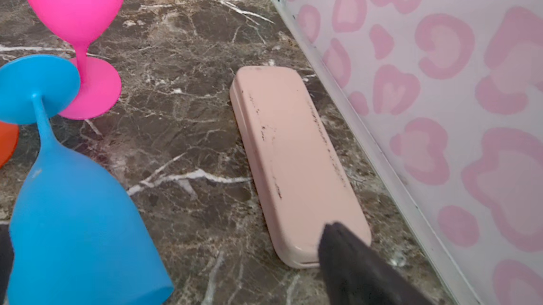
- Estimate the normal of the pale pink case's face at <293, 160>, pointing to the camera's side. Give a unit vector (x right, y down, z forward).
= (0.33, -0.48, -0.81)
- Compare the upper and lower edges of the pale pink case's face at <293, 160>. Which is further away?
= Upper.
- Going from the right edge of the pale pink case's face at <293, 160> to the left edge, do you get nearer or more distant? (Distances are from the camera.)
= Nearer.
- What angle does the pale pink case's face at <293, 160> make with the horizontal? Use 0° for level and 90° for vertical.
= 2 degrees.
